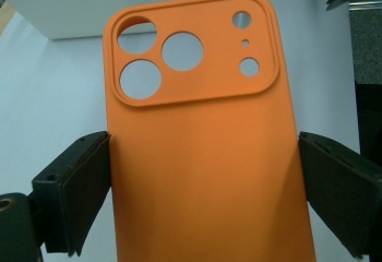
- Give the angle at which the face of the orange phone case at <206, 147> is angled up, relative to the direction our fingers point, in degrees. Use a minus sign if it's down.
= 23
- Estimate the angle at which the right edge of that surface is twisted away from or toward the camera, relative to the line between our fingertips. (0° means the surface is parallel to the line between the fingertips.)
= toward the camera by 4 degrees
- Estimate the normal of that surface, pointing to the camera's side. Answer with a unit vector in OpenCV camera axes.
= [-0.01, -0.09, -1.00]
